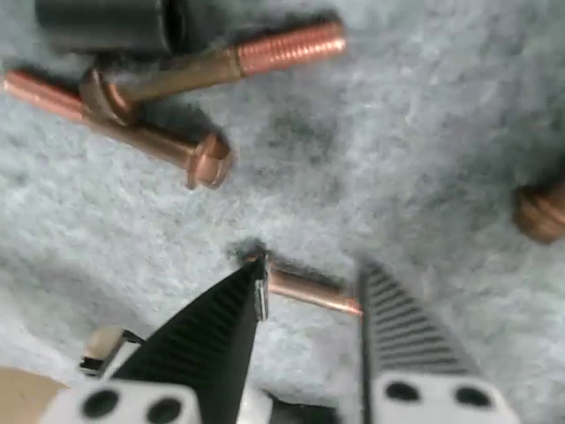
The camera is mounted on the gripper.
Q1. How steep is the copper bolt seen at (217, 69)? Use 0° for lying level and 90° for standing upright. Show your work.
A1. Ends: left (86, 108); right (343, 30)
Axis, right to left (right, down, forward): x=-0.94, y=0.17, z=0.28
Up: x=-0.18, y=0.62, z=-0.76
Result: 4 degrees

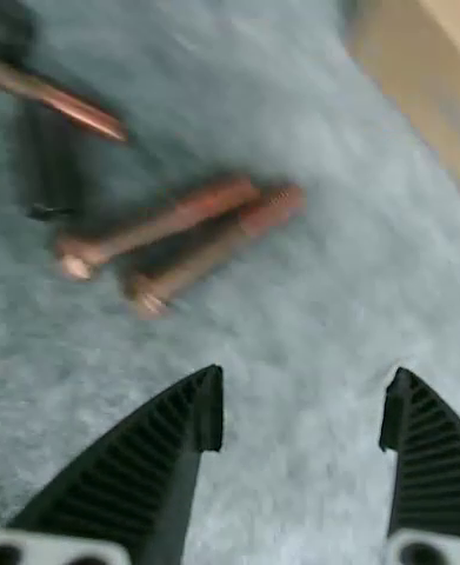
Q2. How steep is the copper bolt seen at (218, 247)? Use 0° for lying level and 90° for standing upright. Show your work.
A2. Ends: left (134, 307); right (301, 188)
Axis, right to left (right, down, forward): x=-0.80, y=0.59, z=-0.12
Up: x=0.06, y=-0.06, z=-1.00
Result: 2 degrees

